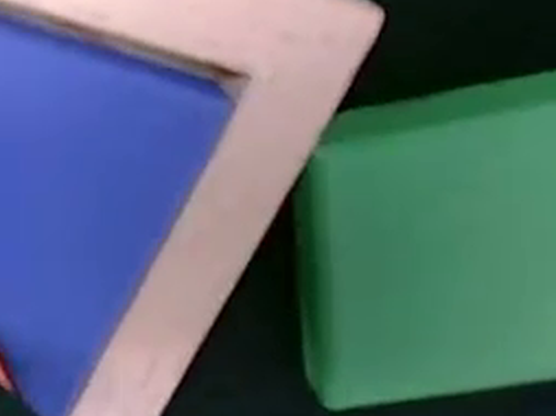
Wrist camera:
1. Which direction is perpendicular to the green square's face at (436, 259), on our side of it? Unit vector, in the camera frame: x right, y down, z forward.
[0.30, 0.46, -0.83]
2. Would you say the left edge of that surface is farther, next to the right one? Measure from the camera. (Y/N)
N
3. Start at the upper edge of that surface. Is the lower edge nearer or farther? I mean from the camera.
Farther
